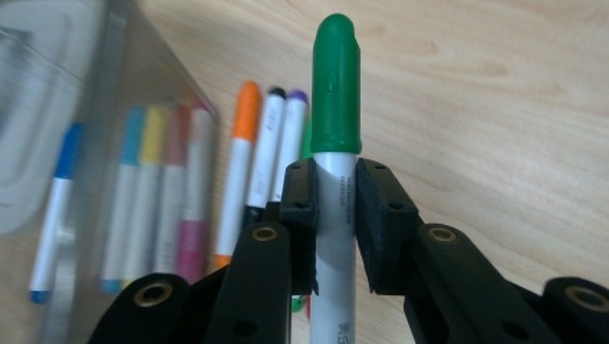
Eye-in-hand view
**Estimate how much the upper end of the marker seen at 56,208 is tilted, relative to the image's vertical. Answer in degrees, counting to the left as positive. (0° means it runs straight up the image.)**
-13

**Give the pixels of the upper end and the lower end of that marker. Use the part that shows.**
75,122 and 34,303

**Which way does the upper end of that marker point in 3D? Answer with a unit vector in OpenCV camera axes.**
x=0.06, y=-0.98, z=0.20

